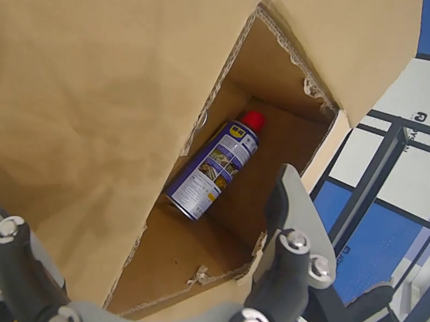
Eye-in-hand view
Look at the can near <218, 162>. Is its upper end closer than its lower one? No.
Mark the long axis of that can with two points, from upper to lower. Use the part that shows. <260, 113> and <179, 209>
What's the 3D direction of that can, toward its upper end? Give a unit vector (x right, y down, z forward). x=0.63, y=-0.75, z=0.22
